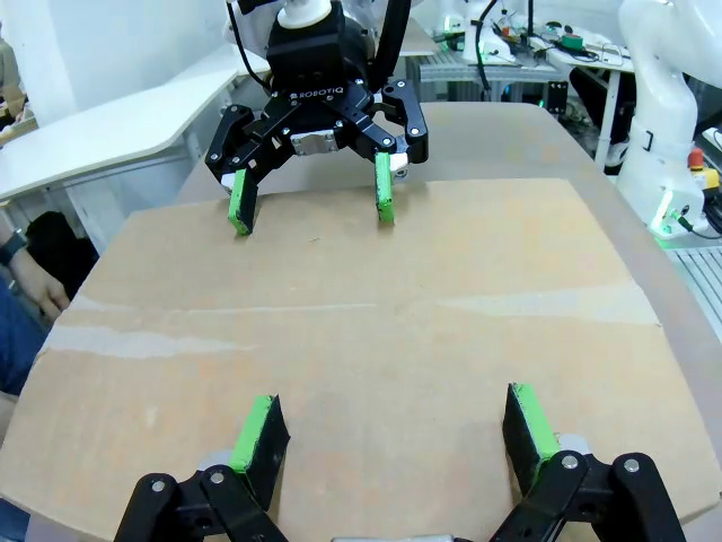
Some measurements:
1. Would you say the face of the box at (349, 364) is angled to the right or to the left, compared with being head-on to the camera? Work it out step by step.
Normal (right, down, forward): x=-0.09, y=-0.75, z=-0.65
Result: Left
